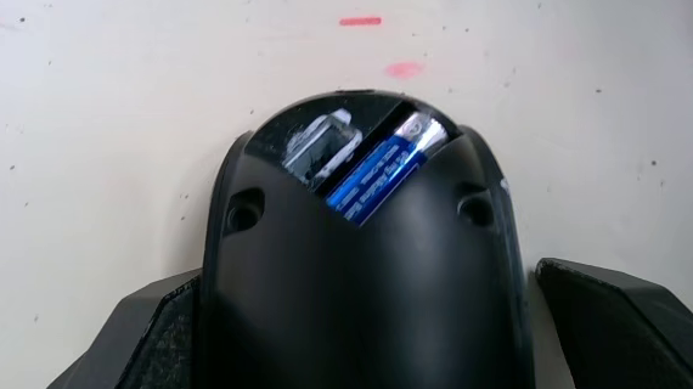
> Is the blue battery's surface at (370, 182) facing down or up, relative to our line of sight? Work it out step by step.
Normal (right, down, forward): [-0.08, -0.49, -0.87]
Result: up
